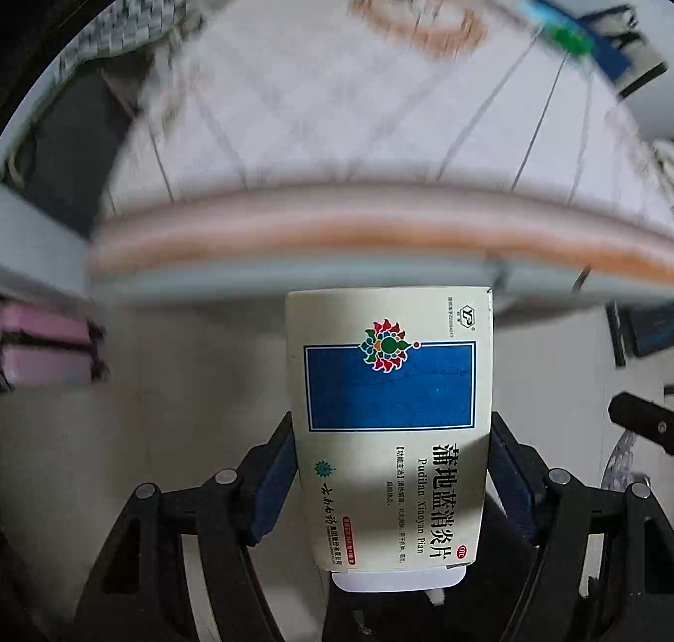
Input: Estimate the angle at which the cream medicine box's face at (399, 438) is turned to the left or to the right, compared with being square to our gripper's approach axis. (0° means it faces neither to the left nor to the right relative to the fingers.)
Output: right by 3°
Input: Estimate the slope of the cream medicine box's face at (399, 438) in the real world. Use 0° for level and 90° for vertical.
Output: 6°
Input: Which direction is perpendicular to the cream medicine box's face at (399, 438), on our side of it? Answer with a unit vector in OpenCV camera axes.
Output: (-0.13, -0.06, -0.99)
